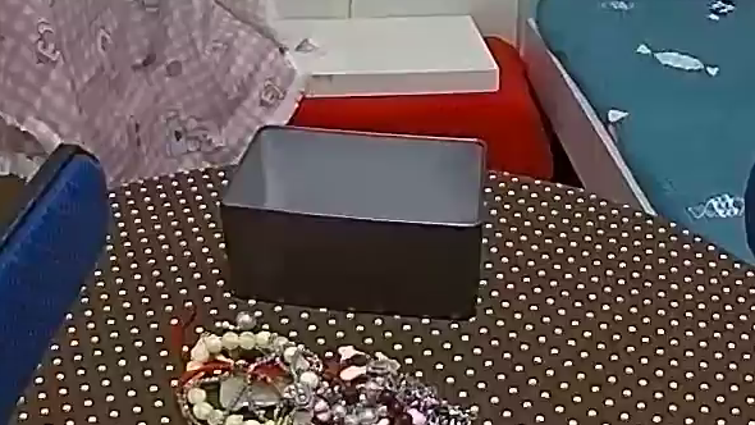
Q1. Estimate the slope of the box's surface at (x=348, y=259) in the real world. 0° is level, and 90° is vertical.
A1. 90°

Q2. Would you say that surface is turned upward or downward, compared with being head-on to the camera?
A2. down

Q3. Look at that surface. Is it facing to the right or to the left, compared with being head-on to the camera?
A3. left

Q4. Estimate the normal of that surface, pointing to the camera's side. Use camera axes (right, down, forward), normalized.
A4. (-0.14, 0.56, -0.82)

